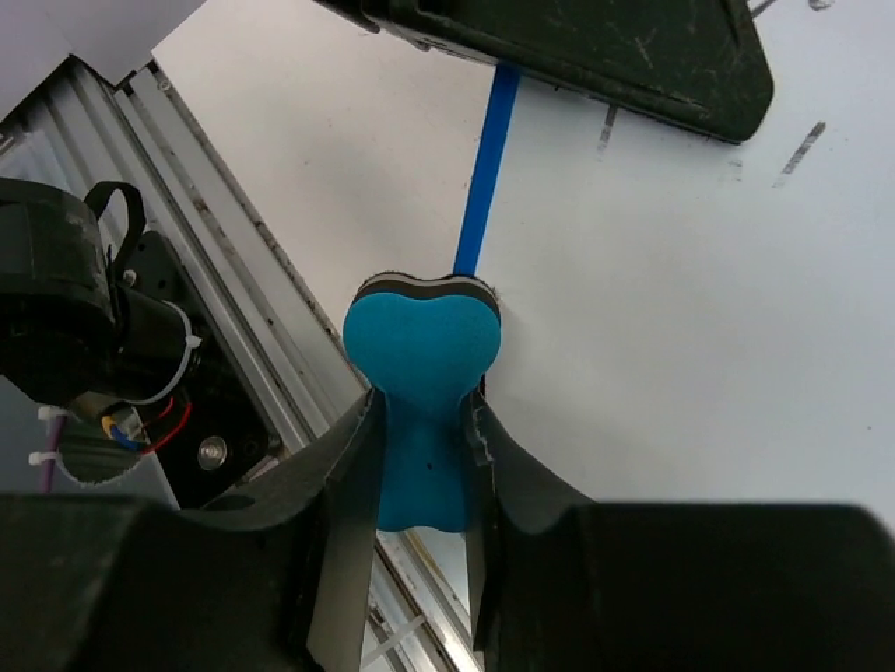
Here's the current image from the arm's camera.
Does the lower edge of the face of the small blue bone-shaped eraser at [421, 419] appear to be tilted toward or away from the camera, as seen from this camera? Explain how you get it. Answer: Normal (right, down, forward): [-0.02, 0.36, -0.93]
Result: away from the camera
